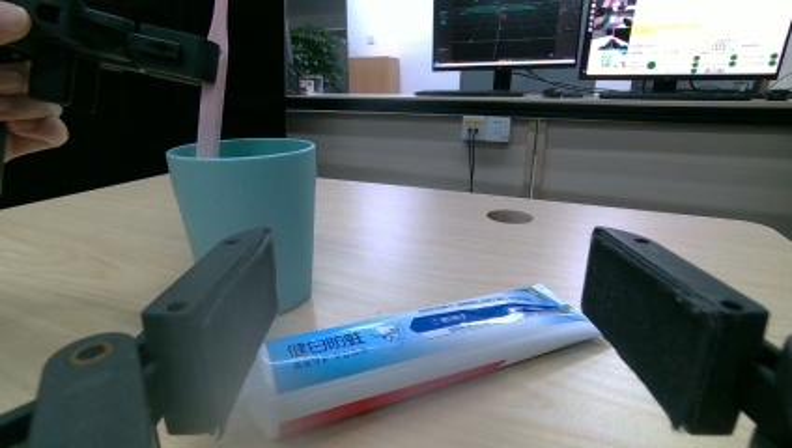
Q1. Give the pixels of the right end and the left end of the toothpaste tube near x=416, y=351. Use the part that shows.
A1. x=586, y=301 and x=242, y=401

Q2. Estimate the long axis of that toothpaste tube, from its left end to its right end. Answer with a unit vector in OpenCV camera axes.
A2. [0.87, -0.10, 0.48]

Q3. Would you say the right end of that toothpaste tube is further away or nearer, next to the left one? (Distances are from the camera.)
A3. further away

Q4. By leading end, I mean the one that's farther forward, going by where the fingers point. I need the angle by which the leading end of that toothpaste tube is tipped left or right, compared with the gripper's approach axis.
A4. right by 61 degrees

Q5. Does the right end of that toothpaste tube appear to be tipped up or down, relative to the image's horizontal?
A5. up

